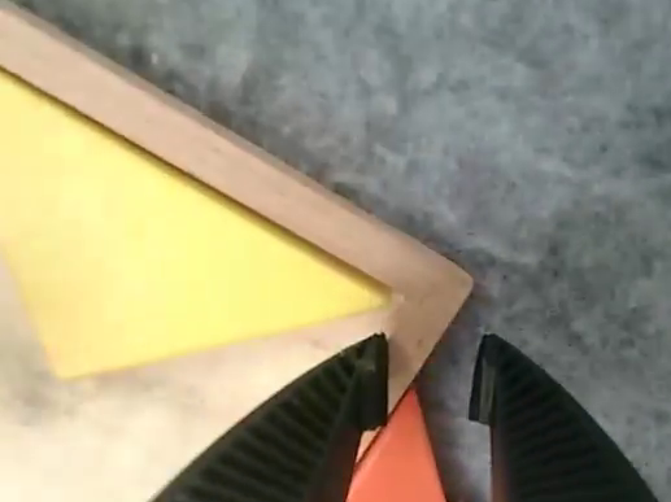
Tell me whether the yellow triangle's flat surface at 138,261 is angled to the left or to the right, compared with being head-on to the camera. To the left.
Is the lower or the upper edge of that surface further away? The lower edge.
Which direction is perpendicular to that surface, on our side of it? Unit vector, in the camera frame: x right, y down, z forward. x=-0.15, y=0.29, z=-0.94
